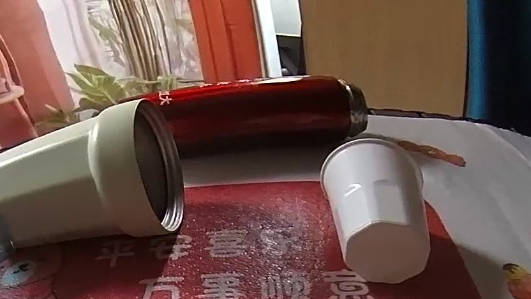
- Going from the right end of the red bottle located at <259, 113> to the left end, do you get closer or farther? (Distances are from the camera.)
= closer
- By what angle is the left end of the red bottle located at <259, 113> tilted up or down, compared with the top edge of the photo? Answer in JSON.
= {"direction": "down", "degrees": 5}
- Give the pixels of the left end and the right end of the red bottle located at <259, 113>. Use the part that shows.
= <151, 129> and <367, 108>
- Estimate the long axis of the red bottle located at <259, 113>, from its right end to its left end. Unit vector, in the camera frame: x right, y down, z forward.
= [-0.98, 0.14, -0.15]
